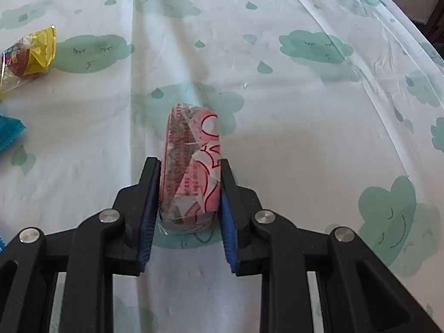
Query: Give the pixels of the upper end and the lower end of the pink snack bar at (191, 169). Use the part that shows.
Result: (196, 104) and (185, 234)
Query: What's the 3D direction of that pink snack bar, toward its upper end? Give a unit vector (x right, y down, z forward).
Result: x=0.03, y=-0.95, z=0.32
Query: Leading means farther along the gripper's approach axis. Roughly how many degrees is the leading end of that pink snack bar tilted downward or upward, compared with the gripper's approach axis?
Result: 41 degrees up.
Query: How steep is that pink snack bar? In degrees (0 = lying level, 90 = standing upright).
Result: 6 degrees.
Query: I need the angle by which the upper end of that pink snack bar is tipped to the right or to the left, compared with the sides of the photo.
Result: 5 degrees right.
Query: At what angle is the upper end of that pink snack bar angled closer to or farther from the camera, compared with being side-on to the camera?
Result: 19 degrees farther.
